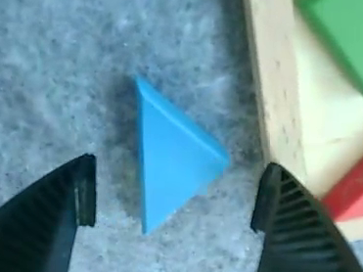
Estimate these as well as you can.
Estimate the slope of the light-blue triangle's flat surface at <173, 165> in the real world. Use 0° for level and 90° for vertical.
2 degrees.
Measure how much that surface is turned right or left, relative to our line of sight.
10 degrees right.
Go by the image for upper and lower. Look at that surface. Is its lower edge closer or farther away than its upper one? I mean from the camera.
Farther away.
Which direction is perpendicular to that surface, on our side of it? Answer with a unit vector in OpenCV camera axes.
x=0.16, y=0.50, z=-0.85
